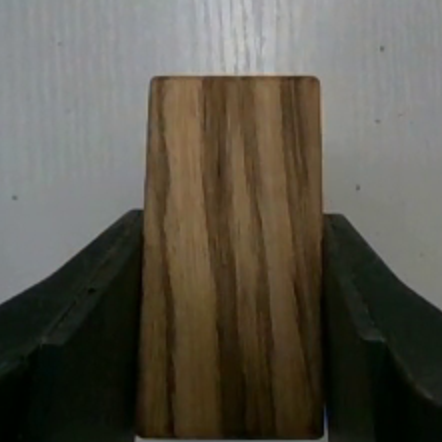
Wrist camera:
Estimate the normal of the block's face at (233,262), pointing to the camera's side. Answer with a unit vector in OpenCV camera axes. (-0.02, -0.12, -0.99)
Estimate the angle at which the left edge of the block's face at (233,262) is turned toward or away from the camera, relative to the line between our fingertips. 2 degrees toward
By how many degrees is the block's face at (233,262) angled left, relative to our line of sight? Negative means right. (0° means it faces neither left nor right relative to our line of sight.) 1
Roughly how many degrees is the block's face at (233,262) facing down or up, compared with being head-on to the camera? 4 degrees up
